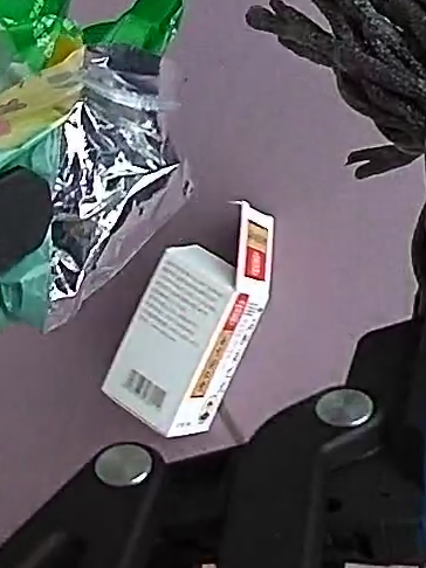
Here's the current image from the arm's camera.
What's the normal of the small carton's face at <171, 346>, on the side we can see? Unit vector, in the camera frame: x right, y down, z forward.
(-0.42, -0.11, -0.90)
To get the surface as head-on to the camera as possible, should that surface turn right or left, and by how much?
turn it 28° right
